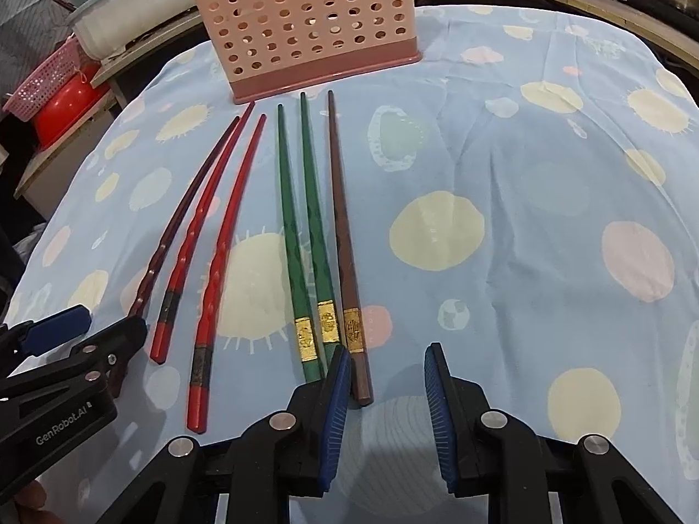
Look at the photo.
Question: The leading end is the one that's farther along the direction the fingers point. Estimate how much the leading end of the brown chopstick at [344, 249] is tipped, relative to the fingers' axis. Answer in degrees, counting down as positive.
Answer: -41

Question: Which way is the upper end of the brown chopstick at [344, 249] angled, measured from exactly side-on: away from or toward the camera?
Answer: away from the camera

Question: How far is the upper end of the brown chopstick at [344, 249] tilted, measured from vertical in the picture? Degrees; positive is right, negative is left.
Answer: -6

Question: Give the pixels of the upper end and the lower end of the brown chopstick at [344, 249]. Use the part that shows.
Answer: [330, 91] and [365, 406]

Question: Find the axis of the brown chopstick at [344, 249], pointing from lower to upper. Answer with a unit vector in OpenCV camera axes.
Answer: (-0.10, -0.80, 0.59)

